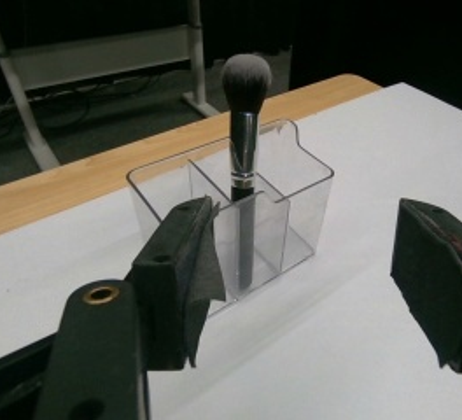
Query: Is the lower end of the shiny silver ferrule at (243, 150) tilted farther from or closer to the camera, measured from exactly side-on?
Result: Farther.
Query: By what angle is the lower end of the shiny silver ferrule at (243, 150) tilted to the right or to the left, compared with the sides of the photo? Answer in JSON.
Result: {"direction": "left", "degrees": 2}
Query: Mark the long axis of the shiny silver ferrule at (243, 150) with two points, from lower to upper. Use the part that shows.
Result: (242, 187) and (244, 112)
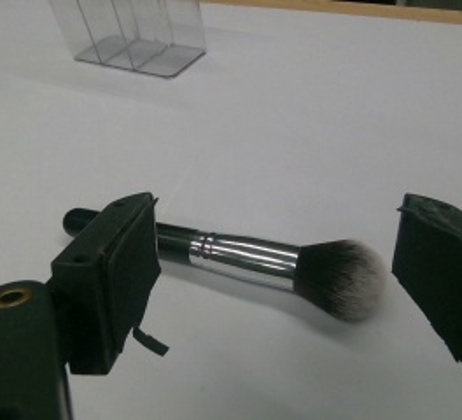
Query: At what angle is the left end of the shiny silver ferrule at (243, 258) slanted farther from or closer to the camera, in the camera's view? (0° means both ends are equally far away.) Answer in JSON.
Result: {"direction": "farther", "degrees": 18}
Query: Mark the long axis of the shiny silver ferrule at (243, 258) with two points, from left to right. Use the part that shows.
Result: (190, 245) and (296, 271)
